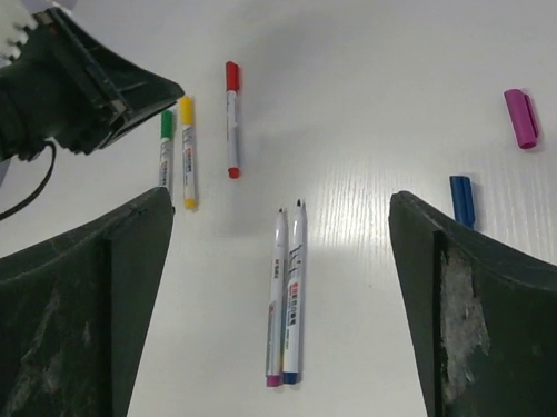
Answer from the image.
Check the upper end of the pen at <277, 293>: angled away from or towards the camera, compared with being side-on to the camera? Away.
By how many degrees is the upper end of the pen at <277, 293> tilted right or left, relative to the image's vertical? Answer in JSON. {"direction": "right", "degrees": 3}
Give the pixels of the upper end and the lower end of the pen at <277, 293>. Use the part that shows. <281, 209> and <272, 386>
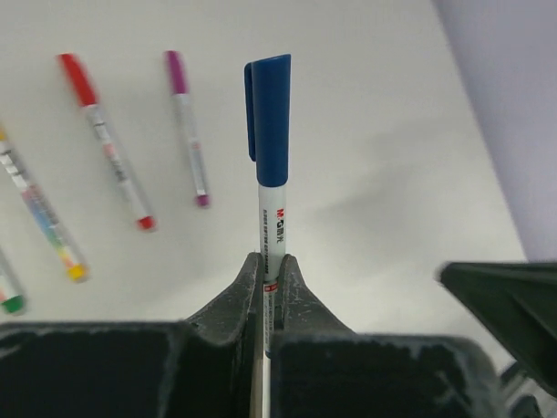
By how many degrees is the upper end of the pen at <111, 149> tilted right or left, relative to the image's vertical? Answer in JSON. {"direction": "left", "degrees": 26}
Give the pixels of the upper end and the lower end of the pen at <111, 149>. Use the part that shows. <64, 54> and <150, 230>
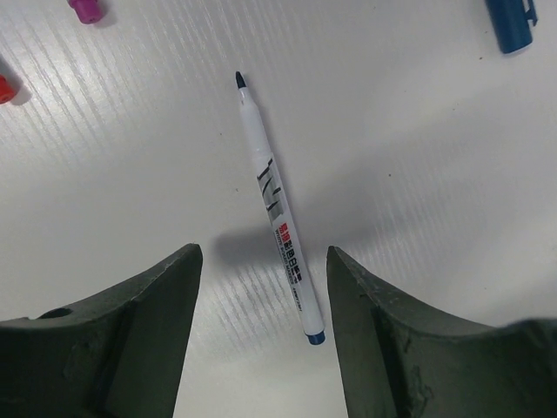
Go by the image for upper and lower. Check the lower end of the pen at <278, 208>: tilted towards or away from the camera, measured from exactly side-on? Away.
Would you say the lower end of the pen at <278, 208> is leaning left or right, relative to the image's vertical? Right.
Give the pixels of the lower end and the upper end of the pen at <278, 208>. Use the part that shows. <318, 344> and <237, 72>
